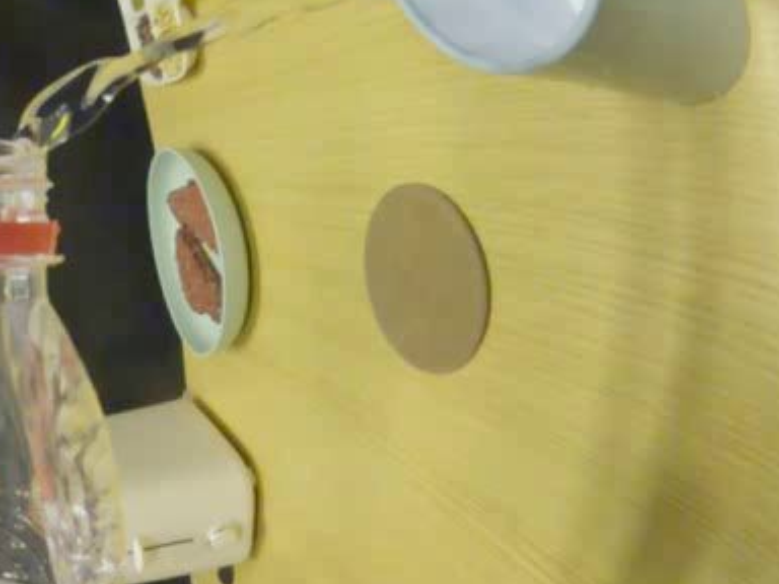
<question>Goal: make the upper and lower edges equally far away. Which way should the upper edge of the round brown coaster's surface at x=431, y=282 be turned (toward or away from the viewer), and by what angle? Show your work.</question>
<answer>Normal (right, down, forward): (-0.85, 0.07, -0.52)
Result: Turn it away from the viewer by 6°</answer>
